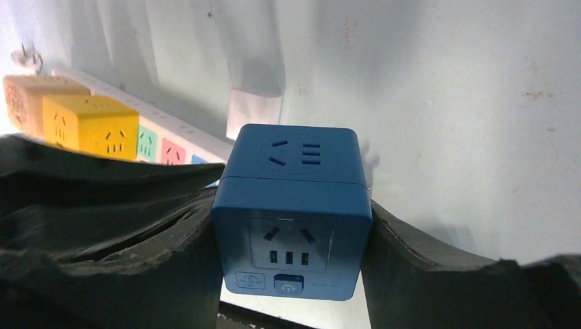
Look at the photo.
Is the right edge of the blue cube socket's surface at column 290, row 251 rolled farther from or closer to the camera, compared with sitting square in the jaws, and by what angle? 3 degrees closer to the camera
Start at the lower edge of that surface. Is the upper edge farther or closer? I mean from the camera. Closer
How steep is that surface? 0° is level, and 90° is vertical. 31 degrees
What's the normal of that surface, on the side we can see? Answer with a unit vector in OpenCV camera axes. x=-0.07, y=0.57, z=-0.82
